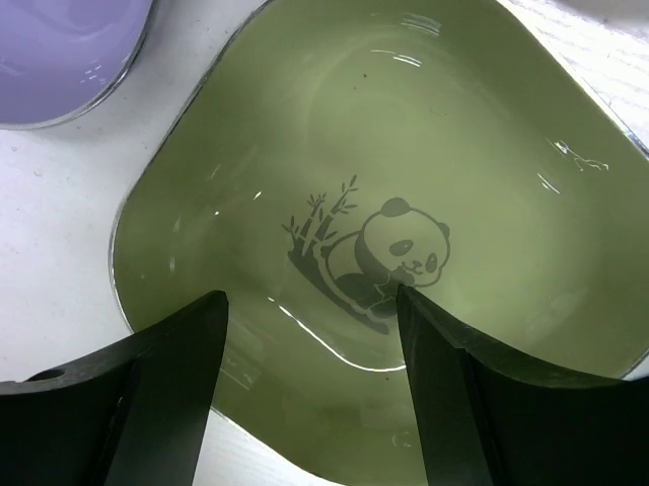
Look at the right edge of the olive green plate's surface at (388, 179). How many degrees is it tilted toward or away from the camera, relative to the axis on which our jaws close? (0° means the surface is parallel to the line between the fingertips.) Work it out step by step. Normal (right, down, forward): (-0.11, 0.33, -0.94)
Line between the fingertips: (1.00, -0.01, -0.01)
Result: toward by 6 degrees
